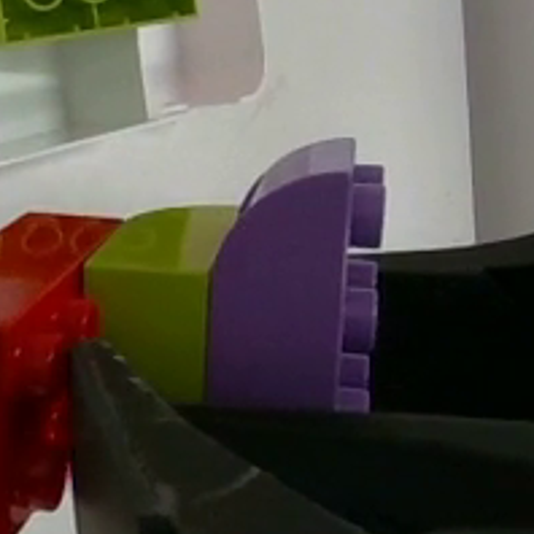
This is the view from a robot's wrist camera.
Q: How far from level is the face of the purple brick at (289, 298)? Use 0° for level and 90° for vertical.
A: 59 deg
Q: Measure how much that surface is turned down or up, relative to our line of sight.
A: 13 deg down
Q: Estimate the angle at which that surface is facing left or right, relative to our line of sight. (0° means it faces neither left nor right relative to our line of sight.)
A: 6 deg right
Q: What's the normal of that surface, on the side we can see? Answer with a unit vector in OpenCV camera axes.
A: [0.08, 0.19, -0.98]
